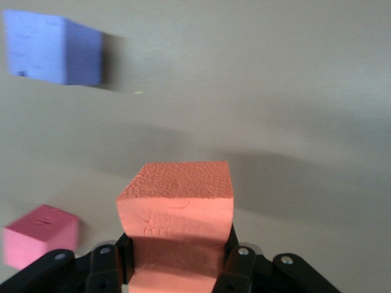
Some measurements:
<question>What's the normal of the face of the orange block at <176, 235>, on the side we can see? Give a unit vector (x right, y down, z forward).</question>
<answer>(-0.01, 0.26, -0.96)</answer>
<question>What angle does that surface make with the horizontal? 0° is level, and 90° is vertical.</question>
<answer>11°</answer>
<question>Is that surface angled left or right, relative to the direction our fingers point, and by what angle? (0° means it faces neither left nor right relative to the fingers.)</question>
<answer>0°</answer>
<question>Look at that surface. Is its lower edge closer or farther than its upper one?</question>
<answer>farther</answer>
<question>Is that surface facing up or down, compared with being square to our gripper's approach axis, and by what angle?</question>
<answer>down by 11°</answer>
